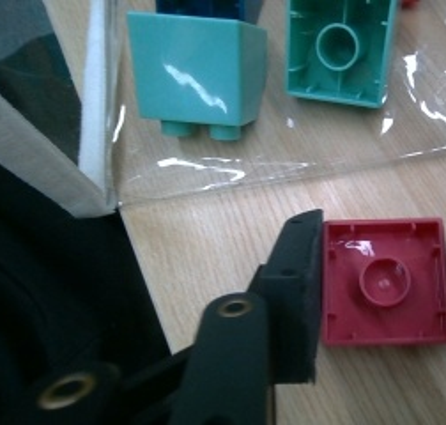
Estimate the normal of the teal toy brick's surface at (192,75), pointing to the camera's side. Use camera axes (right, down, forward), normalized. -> (-0.34, 0.38, -0.86)
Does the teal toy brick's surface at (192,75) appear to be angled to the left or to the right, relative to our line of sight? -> to the left
